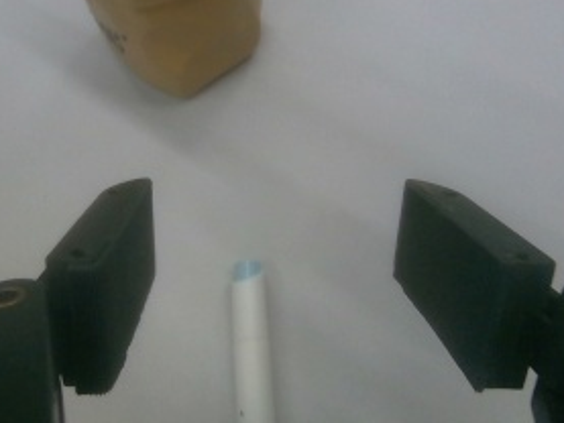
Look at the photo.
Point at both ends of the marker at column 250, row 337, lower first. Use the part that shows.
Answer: column 255, row 422 and column 246, row 261
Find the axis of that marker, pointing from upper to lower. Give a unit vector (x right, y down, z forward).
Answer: [0.09, 0.94, -0.34]
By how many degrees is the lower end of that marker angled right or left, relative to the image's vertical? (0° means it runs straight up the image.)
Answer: right by 3 degrees
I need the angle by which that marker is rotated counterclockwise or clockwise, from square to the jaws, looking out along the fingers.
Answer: counterclockwise by 4 degrees
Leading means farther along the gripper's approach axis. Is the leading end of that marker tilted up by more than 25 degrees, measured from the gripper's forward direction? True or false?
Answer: true
